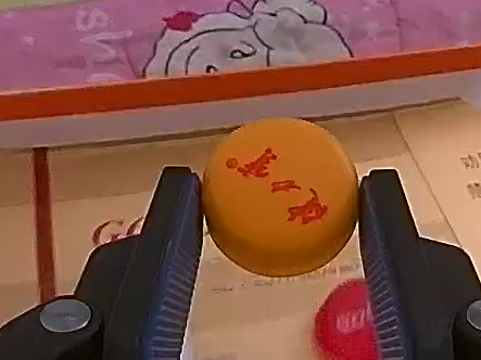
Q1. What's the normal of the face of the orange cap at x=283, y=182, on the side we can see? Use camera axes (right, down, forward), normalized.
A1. x=-0.02, y=-0.43, z=-0.90

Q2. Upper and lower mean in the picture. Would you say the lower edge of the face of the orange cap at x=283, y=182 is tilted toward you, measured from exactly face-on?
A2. Yes.

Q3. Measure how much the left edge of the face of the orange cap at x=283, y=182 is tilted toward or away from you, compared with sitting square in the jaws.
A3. 1 degree toward me.

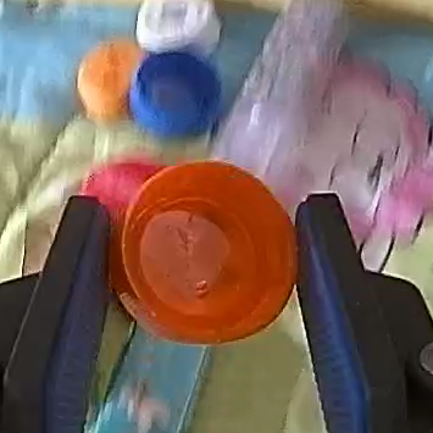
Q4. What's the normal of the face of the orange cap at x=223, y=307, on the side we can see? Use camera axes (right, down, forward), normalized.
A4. x=-0.09, y=-0.20, z=-0.98

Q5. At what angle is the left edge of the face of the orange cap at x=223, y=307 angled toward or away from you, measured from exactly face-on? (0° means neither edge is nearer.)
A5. 4 degrees away from me.

